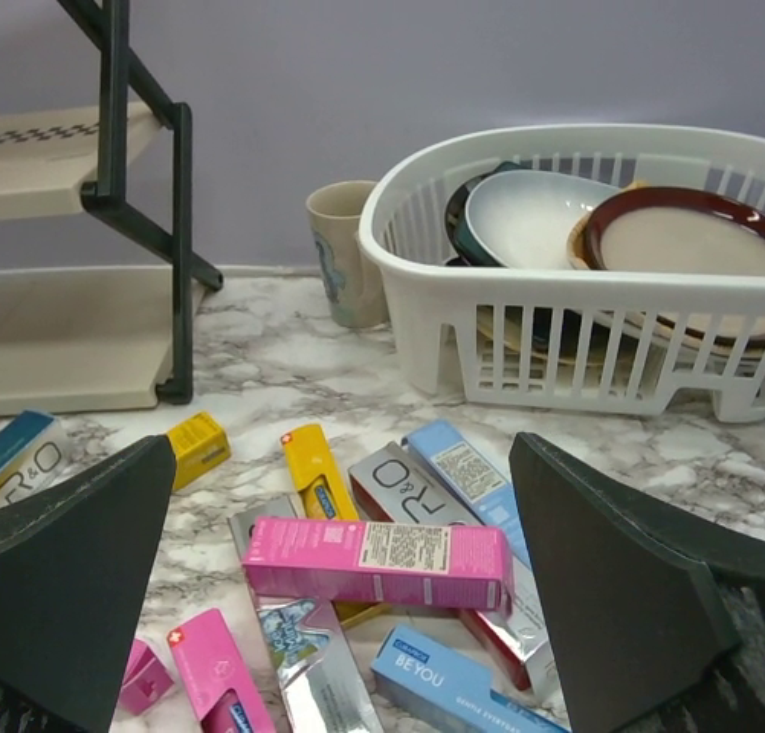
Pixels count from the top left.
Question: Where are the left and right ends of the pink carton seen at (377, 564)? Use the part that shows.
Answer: (243, 557) and (512, 570)

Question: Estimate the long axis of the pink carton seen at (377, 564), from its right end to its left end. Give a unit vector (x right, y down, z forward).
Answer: [-0.99, 0.01, 0.14]

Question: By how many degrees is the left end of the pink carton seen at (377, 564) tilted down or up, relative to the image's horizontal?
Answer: up by 3 degrees

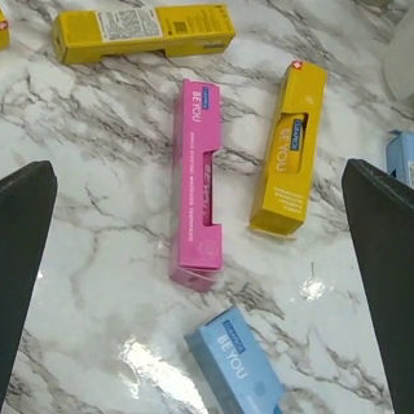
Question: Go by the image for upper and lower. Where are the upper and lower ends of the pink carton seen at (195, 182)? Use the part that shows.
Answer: (195, 80) and (194, 290)

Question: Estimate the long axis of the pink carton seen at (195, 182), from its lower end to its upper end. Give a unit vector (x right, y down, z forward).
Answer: [-0.01, -0.94, 0.35]

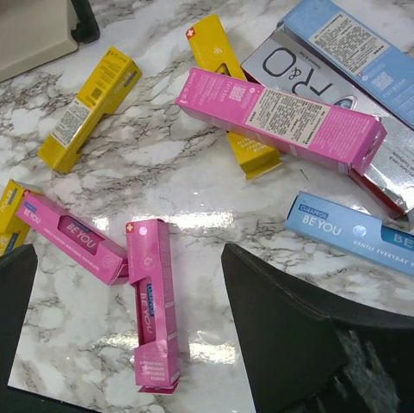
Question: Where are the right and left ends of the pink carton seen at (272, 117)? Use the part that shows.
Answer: (374, 155) and (182, 84)

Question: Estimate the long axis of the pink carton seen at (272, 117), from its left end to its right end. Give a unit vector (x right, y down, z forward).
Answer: [0.81, 0.47, -0.36]

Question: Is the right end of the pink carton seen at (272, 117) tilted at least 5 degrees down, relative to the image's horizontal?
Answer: yes

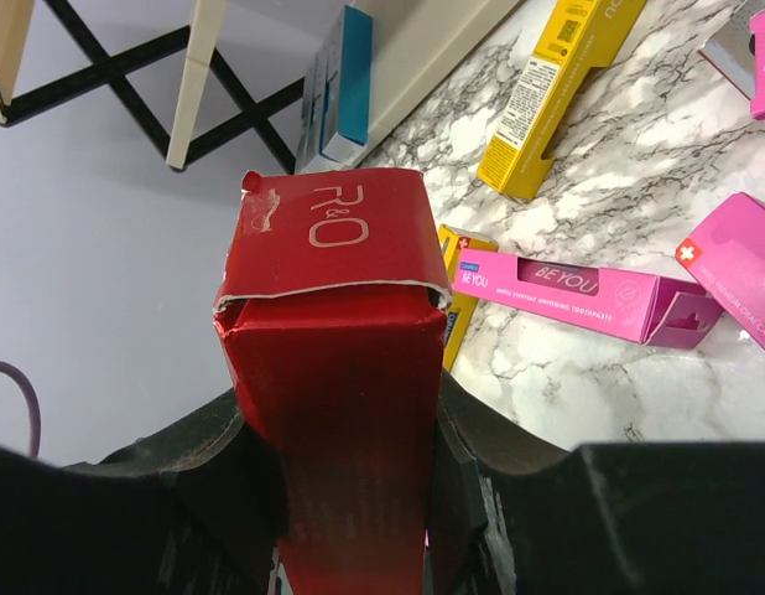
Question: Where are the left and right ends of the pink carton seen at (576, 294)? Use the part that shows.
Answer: (457, 268) and (718, 325)

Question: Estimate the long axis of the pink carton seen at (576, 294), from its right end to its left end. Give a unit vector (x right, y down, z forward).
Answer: [-0.43, -0.18, 0.88]

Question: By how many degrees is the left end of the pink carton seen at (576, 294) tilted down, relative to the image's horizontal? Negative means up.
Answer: -12

